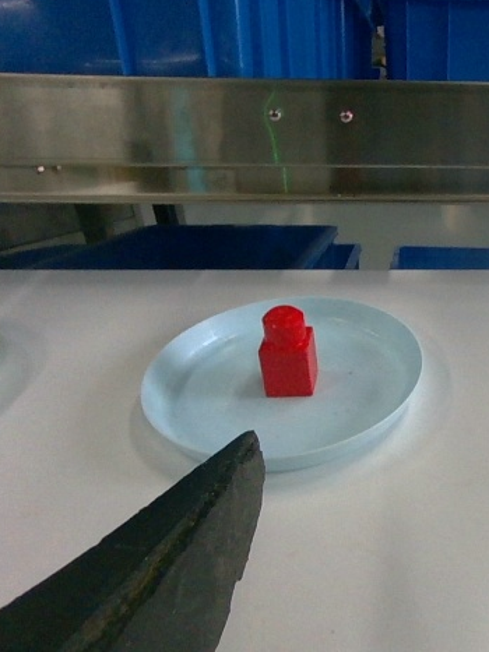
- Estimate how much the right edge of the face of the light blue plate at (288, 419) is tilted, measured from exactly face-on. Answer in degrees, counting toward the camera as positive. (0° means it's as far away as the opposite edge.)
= 11
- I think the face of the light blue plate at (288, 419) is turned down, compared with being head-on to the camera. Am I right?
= No
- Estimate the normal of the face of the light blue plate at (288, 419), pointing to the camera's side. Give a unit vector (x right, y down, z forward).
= [-0.15, -0.83, -0.53]
